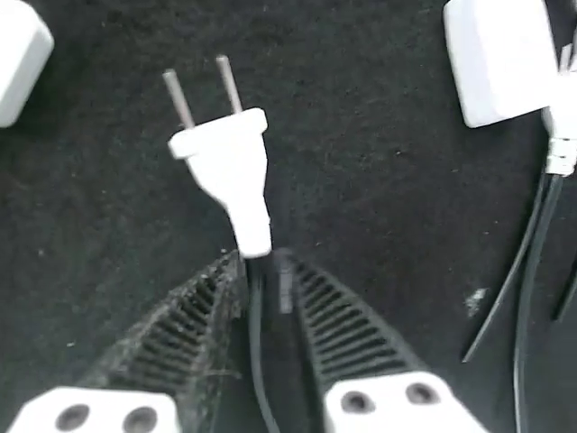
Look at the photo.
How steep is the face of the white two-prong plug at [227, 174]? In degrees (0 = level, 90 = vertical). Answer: 21°
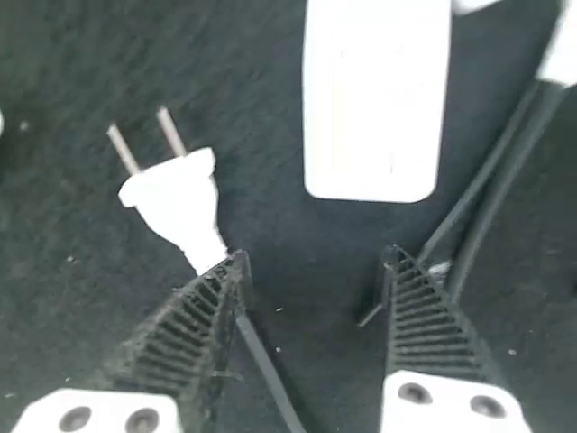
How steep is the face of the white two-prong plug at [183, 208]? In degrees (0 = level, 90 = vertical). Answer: 3°
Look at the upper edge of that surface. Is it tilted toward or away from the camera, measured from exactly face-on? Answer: toward
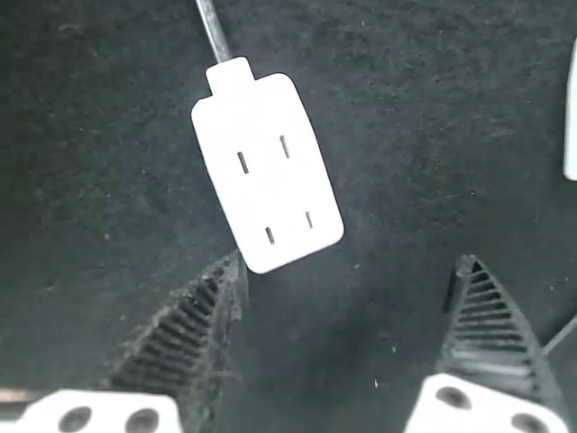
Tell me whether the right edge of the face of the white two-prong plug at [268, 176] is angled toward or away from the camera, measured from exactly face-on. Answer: away
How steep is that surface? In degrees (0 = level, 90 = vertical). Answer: 8°
